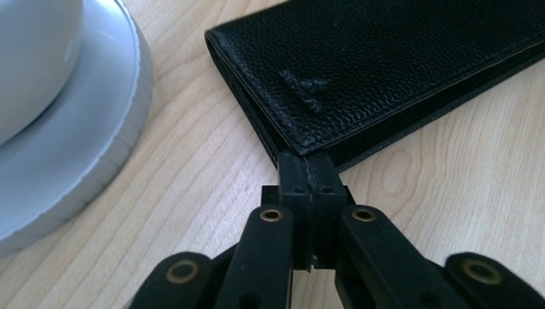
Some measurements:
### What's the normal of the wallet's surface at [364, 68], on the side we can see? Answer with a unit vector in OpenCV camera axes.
x=-0.01, y=-0.44, z=-0.90

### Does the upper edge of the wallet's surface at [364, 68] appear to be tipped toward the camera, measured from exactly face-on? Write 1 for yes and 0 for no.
0

